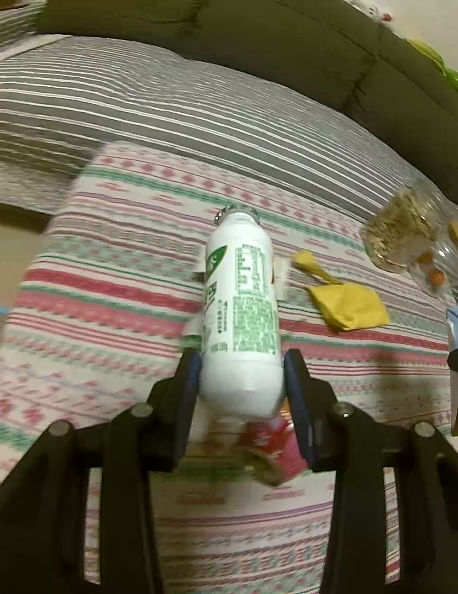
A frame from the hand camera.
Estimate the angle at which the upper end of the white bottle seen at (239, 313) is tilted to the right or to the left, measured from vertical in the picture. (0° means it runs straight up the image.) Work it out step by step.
Ends: upper (238, 206); lower (240, 419)
Result: 1° left
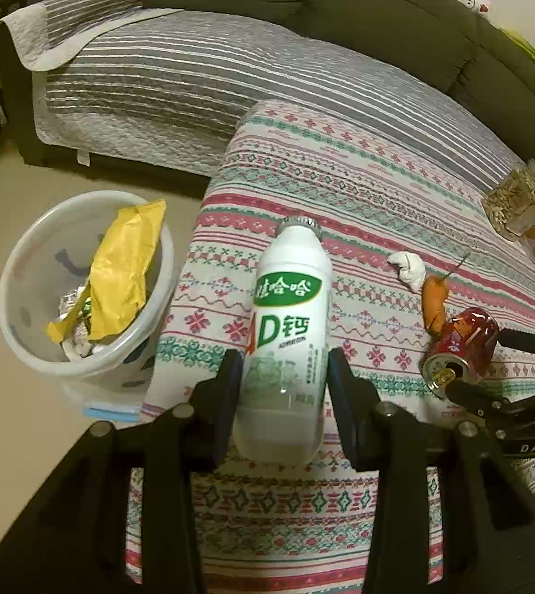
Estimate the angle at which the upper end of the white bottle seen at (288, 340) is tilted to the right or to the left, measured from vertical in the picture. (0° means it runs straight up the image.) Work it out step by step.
Ends: upper (299, 215); lower (276, 463)
Result: 5° right
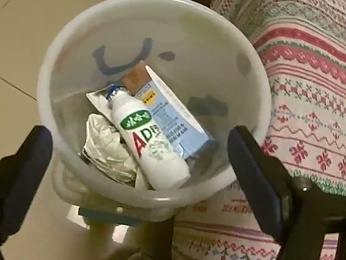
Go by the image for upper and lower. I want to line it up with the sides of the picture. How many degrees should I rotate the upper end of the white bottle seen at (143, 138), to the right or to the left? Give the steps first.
Ends: upper (110, 86); lower (177, 188)
Result: turn it 33° right
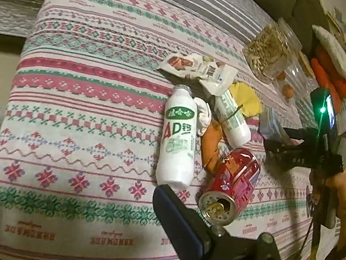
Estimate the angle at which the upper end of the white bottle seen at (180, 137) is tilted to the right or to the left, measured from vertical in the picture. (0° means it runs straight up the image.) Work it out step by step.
Ends: upper (182, 85); lower (172, 189)
Result: 6° right
